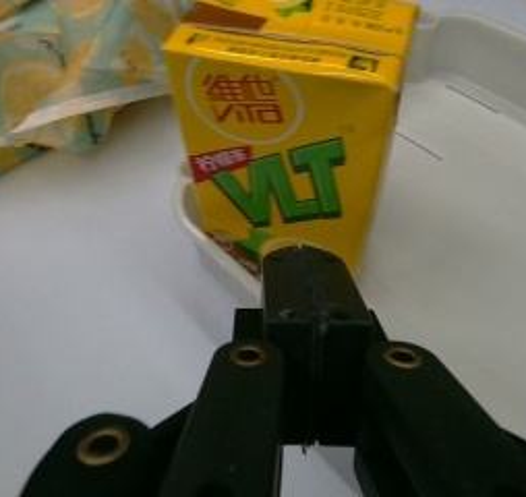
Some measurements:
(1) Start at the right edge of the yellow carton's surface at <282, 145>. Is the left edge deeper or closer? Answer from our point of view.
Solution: Deeper.
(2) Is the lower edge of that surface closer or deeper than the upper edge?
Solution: Deeper.
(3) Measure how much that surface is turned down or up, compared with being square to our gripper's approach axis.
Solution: 38 deg down.
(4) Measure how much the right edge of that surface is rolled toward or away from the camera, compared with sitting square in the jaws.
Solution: 18 deg toward the camera.
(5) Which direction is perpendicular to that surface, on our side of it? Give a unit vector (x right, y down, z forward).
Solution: x=-0.30, y=0.79, z=-0.54
